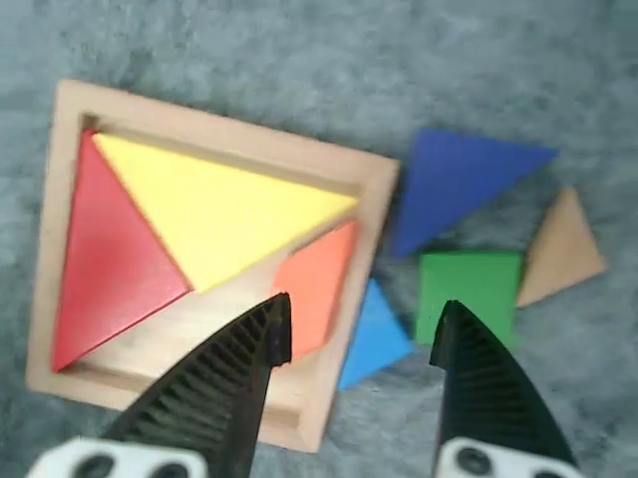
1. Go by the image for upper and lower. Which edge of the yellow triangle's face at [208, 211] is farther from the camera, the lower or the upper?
the lower edge
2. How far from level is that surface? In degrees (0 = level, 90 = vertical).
2°
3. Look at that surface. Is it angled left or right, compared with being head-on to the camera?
left
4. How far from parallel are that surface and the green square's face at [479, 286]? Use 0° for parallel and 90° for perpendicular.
3°
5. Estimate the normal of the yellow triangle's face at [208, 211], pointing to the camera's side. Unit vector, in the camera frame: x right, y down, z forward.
(-0.08, 0.19, -0.98)
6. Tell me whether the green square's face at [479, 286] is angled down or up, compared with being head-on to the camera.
down
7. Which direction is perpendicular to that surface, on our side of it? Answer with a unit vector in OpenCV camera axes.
(-0.11, 0.24, -0.96)
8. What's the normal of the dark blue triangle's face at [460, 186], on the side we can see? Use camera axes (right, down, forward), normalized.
(-0.05, 0.20, -0.98)
